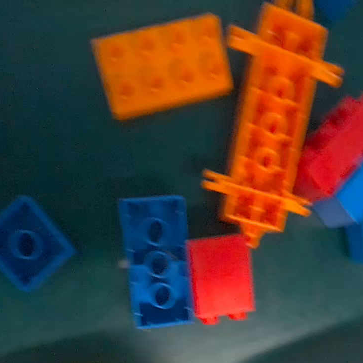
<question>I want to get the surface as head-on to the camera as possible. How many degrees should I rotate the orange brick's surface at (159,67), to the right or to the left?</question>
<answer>Turn it to the left by 5°</answer>
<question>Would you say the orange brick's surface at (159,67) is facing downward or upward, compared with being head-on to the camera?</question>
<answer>Upward</answer>
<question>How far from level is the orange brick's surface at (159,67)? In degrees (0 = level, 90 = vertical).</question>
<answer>1°</answer>
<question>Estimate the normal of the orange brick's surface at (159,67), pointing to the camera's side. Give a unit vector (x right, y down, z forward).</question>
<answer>x=0.12, y=-0.17, z=-0.98</answer>
